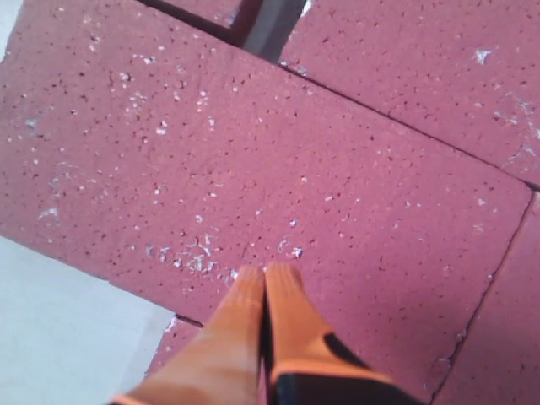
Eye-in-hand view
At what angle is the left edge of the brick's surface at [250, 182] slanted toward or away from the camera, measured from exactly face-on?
3 degrees away.

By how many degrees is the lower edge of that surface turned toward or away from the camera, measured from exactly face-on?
4 degrees away.

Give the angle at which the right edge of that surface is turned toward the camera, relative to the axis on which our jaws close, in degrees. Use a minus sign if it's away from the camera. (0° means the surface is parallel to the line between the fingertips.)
2

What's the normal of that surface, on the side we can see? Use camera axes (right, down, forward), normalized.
x=-0.01, y=0.11, z=-0.99

